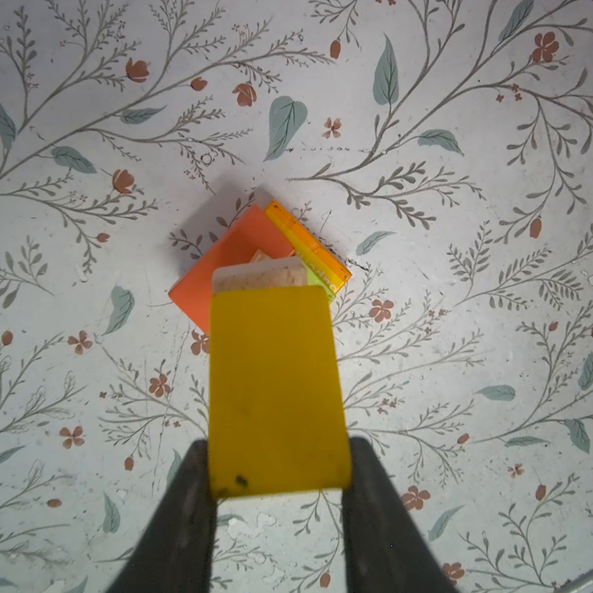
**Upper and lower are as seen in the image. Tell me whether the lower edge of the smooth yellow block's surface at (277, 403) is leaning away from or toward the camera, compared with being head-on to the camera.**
Toward.

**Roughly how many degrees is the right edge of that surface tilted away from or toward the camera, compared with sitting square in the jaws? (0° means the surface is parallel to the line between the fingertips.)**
2 degrees toward.

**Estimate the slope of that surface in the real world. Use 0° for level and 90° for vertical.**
40 degrees.

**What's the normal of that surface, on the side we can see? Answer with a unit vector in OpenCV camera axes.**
(0.01, -0.37, -0.93)

